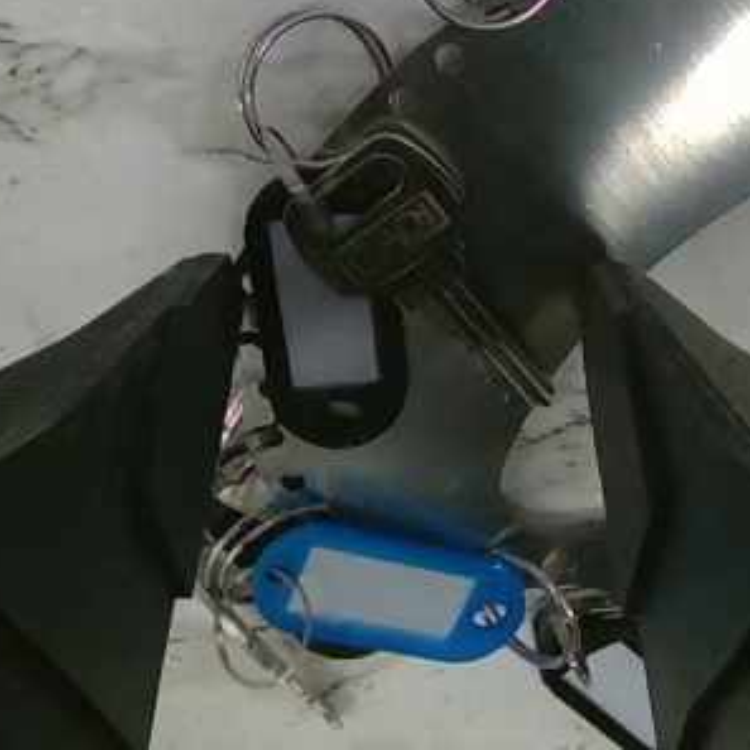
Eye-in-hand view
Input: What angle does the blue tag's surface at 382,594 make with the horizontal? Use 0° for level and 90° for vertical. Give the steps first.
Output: Normal (right, down, forward): (-0.03, 0.50, -0.86)
Up: (-0.10, 0.54, -0.84)
Result: 5°
